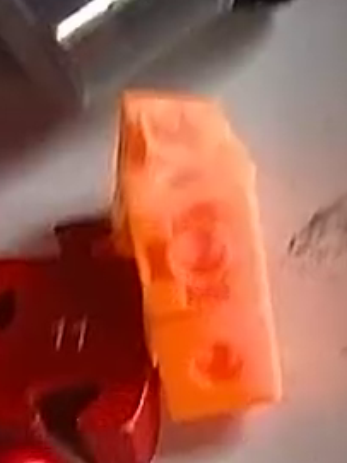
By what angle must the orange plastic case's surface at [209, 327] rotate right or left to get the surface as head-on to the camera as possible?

turn it 3 deg left

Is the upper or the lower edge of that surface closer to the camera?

upper

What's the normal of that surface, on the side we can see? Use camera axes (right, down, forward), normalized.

(0.02, 0.36, -0.93)

